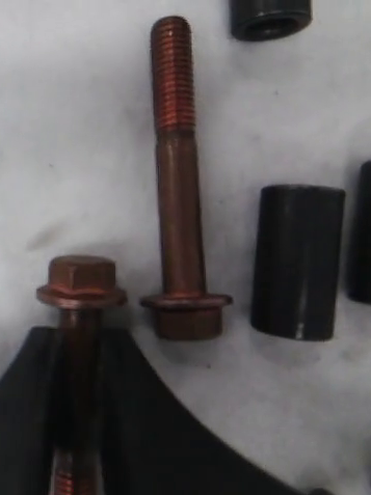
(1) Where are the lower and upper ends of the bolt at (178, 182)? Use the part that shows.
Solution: (185, 339) and (171, 16)
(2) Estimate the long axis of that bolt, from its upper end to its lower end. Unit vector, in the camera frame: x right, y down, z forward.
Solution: x=0.04, y=1.00, z=-0.03
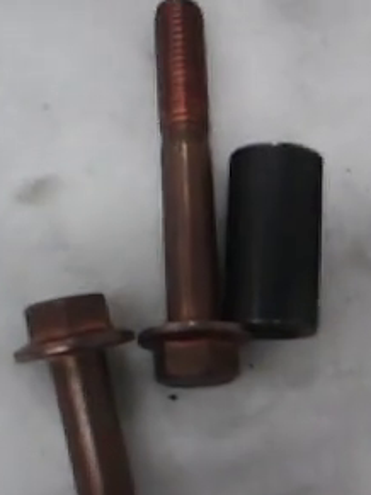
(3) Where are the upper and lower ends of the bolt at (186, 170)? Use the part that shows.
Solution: (177, 0) and (194, 323)
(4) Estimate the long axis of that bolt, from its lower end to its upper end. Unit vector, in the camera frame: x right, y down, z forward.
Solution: x=-0.04, y=-0.94, z=0.35
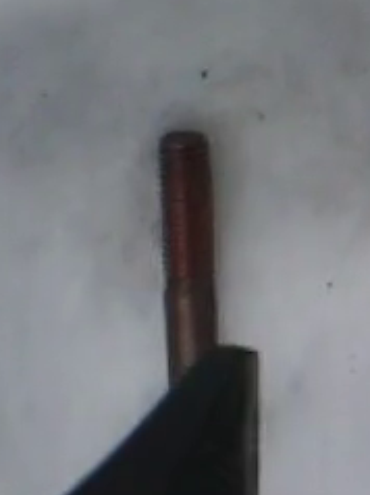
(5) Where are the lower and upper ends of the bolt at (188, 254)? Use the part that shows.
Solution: (192, 382) and (185, 130)
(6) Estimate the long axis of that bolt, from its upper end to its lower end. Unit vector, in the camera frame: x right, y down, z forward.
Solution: x=0.04, y=0.95, z=0.30
